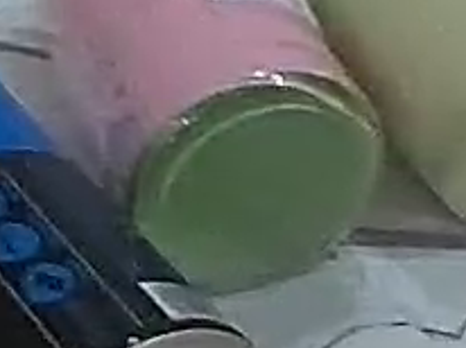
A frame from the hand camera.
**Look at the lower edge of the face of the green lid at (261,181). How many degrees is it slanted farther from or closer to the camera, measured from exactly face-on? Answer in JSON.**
{"direction": "farther", "degrees": 36}

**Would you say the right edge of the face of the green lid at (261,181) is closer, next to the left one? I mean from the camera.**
no

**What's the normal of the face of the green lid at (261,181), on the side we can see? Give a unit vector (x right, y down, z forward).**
(0.32, 0.55, -0.77)

